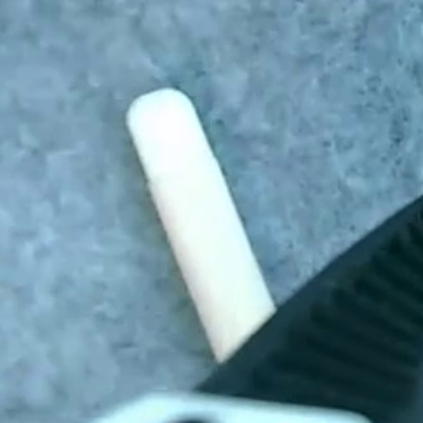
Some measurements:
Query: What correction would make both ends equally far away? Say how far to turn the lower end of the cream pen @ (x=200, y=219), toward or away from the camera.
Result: 0°
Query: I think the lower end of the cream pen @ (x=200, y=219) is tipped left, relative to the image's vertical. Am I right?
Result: no
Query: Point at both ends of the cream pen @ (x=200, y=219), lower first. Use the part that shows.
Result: (x=248, y=348) and (x=153, y=91)
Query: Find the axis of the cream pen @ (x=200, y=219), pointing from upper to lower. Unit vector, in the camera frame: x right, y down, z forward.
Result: x=0.36, y=0.93, z=0.00
